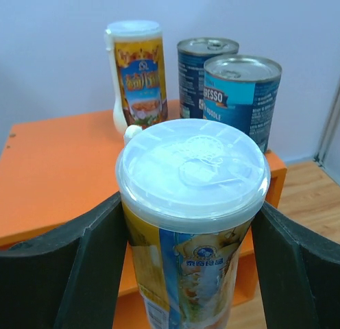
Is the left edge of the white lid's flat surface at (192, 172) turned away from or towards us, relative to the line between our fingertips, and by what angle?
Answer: towards us by 1°
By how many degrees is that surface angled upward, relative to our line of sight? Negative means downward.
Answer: 45
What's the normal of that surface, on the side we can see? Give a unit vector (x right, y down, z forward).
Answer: (-0.03, -0.73, -0.68)
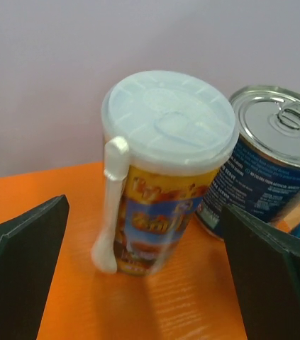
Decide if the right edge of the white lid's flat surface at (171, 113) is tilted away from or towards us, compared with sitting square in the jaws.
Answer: away from us
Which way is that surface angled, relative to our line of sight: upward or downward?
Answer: upward
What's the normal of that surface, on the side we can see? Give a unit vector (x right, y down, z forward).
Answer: (0.16, -0.58, -0.80)
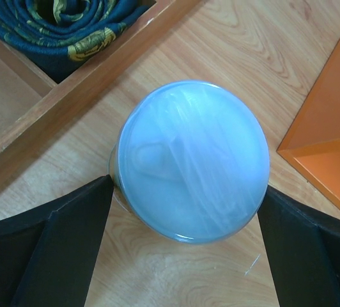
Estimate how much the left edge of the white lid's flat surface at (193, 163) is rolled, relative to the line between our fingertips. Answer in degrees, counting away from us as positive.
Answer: -13
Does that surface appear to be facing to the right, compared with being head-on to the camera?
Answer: yes
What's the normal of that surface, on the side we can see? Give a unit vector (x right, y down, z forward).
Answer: (0.16, -0.14, -0.98)
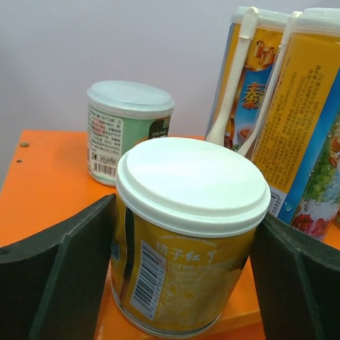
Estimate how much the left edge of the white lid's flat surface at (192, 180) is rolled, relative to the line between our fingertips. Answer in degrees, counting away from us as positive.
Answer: -9
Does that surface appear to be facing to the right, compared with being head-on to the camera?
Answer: yes
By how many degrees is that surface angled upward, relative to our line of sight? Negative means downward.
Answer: 60
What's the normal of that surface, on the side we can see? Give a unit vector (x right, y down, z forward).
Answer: (0.15, -0.87, -0.46)
